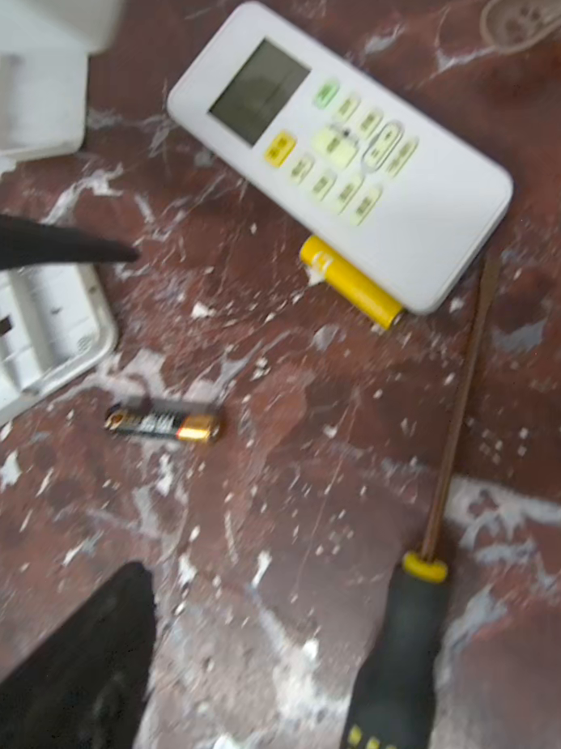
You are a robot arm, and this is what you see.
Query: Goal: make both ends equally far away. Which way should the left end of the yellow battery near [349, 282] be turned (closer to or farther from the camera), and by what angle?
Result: Turn it closer to the camera by 16 degrees.
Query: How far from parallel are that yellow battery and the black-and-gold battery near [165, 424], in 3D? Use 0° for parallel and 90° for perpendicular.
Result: 36 degrees.
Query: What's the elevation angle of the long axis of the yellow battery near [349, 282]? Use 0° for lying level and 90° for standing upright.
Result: 1 degree.
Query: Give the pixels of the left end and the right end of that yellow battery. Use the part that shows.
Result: [304, 243] and [394, 320]
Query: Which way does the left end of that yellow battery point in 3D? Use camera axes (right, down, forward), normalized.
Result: (-0.72, -0.64, 0.27)
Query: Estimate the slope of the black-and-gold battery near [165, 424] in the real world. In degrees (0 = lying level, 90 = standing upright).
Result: 3 degrees.
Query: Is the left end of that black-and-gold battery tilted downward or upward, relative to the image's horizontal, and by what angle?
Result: Upward by 3 degrees.
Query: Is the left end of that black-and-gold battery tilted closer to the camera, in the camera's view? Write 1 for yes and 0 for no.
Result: 0
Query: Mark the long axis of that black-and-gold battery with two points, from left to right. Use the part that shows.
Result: [105, 421] and [221, 428]
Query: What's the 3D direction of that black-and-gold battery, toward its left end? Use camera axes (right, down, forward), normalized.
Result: (-0.96, -0.06, 0.29)
